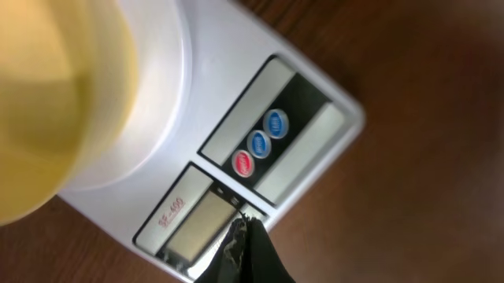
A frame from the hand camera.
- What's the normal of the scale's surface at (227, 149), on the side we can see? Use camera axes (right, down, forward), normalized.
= (-0.03, 0.25, -0.97)
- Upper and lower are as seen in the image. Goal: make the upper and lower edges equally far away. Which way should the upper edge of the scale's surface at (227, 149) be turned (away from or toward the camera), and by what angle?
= turn it away from the camera by 17°
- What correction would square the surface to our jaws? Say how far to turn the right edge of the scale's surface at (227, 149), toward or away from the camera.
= turn it away from the camera by 1°
